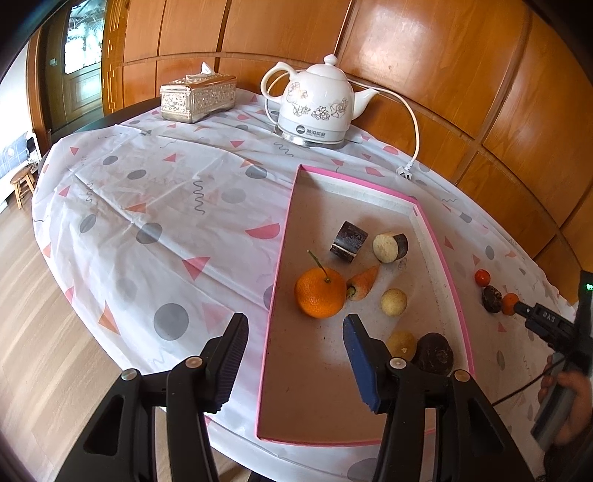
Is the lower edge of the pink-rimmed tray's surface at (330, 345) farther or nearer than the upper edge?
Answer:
nearer
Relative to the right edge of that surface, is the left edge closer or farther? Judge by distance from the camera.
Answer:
closer
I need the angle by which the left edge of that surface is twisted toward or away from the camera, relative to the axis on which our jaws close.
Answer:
toward the camera by 11°
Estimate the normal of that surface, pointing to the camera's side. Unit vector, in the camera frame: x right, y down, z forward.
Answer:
x=0.22, y=-0.67, z=-0.71
